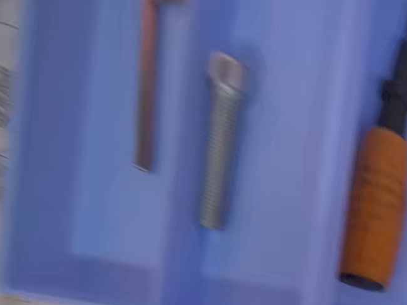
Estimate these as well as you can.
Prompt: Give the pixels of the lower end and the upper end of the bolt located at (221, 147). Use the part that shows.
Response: (212, 229) and (231, 57)

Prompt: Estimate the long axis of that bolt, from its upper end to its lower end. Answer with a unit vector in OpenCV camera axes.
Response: x=-0.23, y=0.96, z=-0.15

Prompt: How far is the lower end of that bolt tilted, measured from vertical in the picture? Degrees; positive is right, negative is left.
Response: -6

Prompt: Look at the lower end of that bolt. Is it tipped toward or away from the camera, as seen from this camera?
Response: toward

